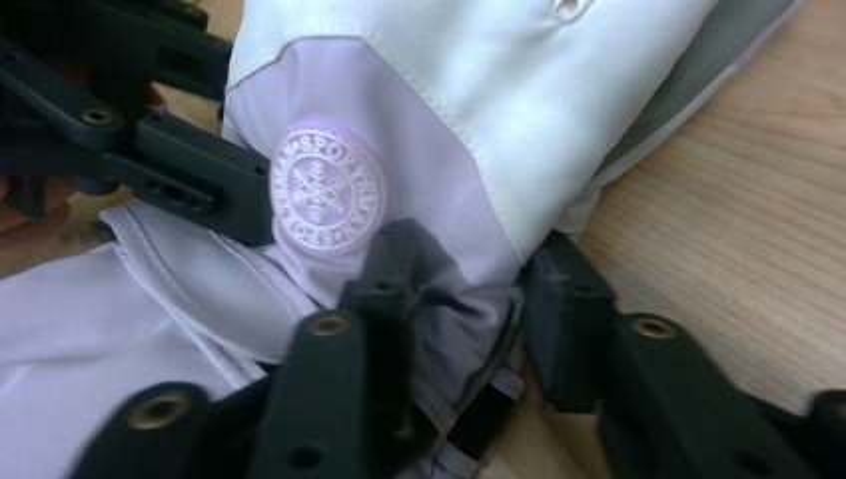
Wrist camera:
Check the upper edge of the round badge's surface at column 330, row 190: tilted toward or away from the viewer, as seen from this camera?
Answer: Toward.
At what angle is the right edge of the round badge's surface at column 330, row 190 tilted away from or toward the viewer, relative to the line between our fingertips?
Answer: Toward by 2 degrees.
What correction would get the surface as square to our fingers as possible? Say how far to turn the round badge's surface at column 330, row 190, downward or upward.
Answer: Turn it up by 5 degrees.
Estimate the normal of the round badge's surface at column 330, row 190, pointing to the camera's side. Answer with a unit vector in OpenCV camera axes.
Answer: x=-0.03, y=0.39, z=-0.92
